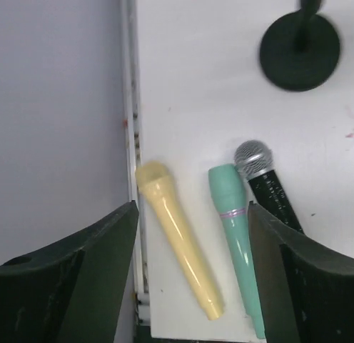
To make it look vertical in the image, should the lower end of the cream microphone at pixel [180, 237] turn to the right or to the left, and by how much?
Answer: turn it 25 deg left
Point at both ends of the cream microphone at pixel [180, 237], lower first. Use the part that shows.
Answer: [217, 318] and [146, 163]
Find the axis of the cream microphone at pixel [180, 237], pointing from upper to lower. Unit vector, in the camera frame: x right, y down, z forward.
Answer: [0.41, 0.90, -0.10]
